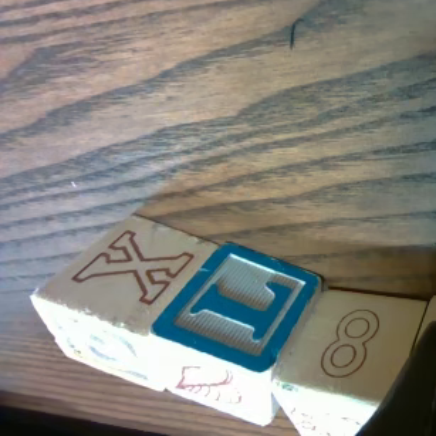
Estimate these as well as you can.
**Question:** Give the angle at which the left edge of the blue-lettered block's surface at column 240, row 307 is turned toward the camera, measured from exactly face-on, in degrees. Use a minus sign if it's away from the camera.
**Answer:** -5

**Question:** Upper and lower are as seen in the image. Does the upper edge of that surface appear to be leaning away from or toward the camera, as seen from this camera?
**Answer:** away

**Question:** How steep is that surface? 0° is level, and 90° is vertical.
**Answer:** 89 deg

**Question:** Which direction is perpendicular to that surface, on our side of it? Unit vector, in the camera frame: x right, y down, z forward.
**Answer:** [-0.08, -0.69, -0.72]

